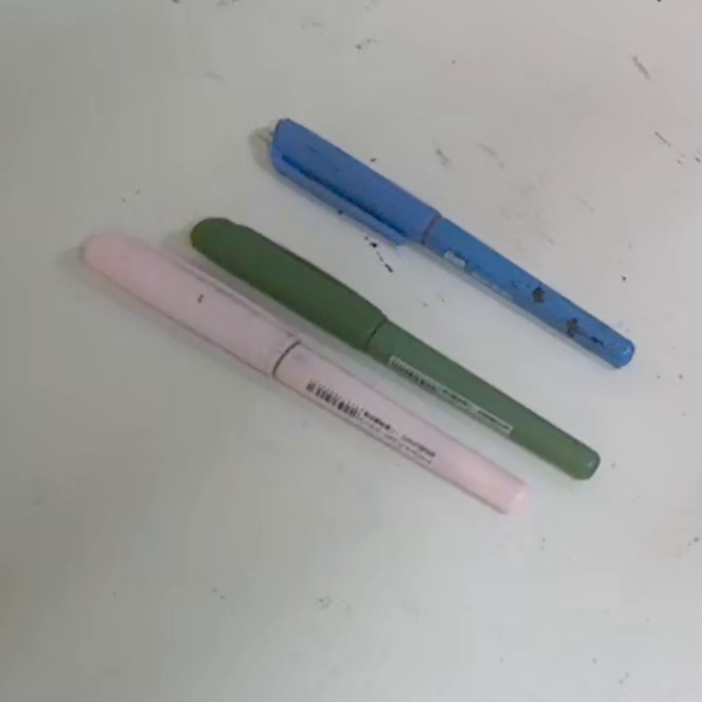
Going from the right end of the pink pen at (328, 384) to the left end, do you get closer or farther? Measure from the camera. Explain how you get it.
Ends: left (91, 236); right (523, 506)
Axis, right to left (right, down, forward): (-0.80, -0.56, 0.21)
Result: Farther

